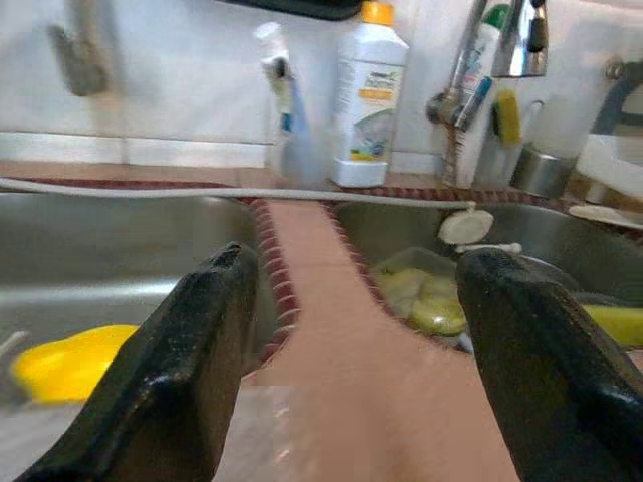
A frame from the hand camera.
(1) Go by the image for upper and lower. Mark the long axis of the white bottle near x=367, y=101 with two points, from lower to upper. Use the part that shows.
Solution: x=357, y=187 and x=378, y=1
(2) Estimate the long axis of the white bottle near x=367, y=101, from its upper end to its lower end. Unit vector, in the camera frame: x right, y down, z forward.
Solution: [-0.08, 0.91, 0.41]
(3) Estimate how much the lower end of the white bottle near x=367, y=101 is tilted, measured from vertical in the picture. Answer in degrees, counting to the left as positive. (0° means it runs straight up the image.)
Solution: 7
